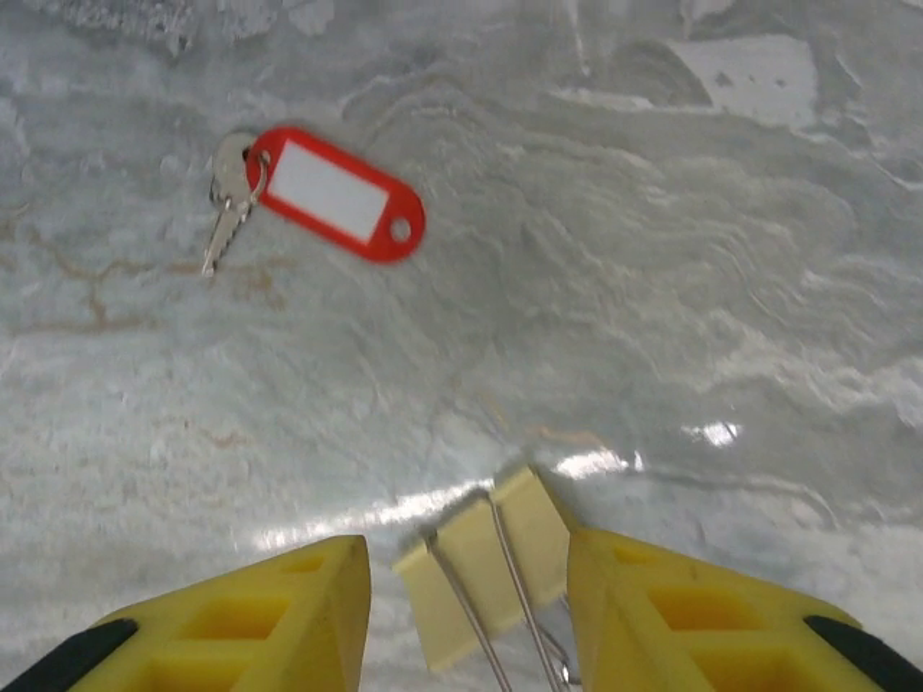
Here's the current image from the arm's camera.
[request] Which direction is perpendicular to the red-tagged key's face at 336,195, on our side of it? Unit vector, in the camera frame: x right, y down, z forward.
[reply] x=-0.08, y=0.20, z=-0.98
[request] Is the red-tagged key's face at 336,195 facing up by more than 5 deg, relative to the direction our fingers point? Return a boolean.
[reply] true
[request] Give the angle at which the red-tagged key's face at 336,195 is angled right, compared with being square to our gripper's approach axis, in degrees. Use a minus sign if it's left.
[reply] -5
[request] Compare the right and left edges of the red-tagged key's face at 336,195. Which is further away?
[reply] left
